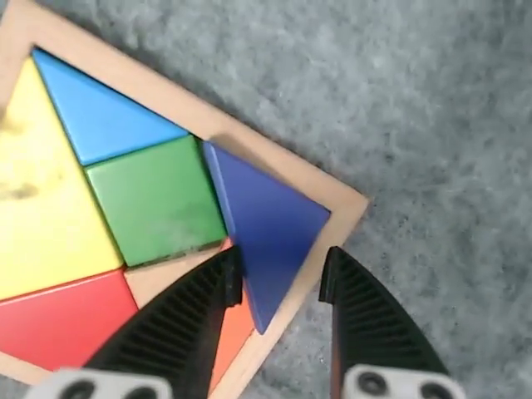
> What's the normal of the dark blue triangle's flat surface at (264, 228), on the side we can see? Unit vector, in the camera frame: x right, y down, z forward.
(0.10, 0.26, -0.96)
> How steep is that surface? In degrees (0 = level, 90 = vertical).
1°.
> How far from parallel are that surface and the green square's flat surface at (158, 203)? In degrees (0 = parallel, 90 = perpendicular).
2°.
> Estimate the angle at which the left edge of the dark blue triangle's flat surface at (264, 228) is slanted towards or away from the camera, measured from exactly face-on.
Towards the camera by 6°.
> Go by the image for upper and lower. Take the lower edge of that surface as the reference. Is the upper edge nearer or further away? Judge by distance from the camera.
Nearer.
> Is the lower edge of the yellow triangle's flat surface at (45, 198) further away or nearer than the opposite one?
Further away.
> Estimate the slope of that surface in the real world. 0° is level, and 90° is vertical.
4°.
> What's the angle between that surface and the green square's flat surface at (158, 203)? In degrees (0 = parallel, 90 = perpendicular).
2°.
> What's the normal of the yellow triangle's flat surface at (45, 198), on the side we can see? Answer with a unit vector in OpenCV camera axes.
(0.04, 0.27, -0.96)
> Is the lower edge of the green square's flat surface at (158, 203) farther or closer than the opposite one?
Farther.
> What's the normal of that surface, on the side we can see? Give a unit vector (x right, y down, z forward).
(0.07, 0.25, -0.97)
